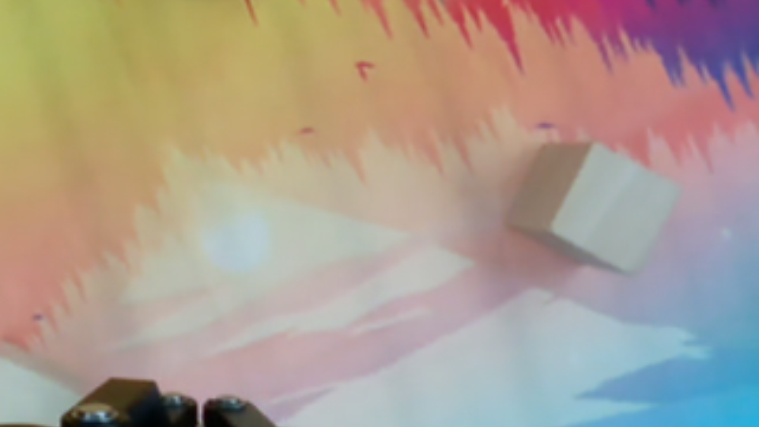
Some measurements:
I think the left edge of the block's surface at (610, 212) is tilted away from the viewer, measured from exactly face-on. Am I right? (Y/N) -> N
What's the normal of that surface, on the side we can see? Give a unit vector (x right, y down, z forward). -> x=0.32, y=0.08, z=-0.94
